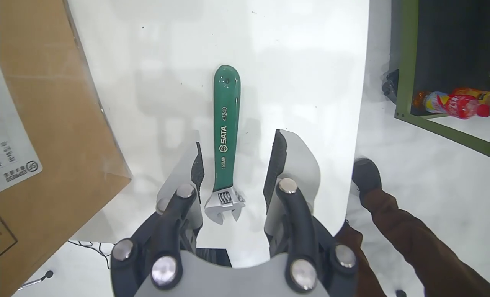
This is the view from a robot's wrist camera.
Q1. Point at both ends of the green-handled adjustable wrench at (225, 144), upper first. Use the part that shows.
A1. (228, 65) and (224, 224)

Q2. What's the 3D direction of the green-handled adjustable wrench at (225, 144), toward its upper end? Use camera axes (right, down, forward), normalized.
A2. (0.06, -0.92, -0.39)

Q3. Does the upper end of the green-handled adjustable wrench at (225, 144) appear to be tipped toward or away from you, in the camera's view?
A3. Toward.

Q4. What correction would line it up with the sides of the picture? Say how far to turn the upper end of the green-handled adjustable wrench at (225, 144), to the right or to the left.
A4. Turn it left by 1 degree.

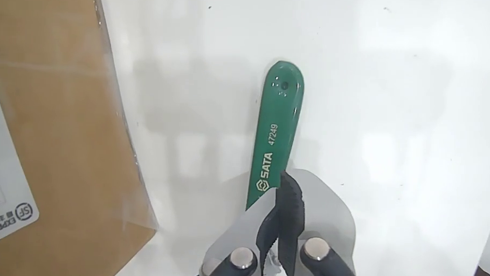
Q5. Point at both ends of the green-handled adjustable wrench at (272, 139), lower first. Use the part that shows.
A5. (256, 210) and (290, 62)

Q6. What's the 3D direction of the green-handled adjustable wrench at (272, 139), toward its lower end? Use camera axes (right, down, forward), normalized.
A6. (-0.19, 0.95, 0.25)

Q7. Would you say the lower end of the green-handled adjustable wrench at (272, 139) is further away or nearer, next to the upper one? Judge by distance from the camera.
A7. Further away.

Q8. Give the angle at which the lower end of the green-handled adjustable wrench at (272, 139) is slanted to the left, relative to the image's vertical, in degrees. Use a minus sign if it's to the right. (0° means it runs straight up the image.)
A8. 13

